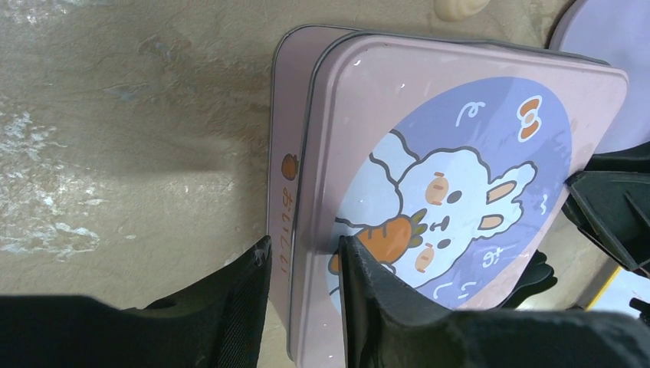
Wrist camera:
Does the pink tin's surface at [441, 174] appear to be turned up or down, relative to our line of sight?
down
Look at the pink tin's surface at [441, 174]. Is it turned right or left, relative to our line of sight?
right
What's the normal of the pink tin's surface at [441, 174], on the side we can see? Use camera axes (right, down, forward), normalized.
(0.41, 0.47, -0.78)
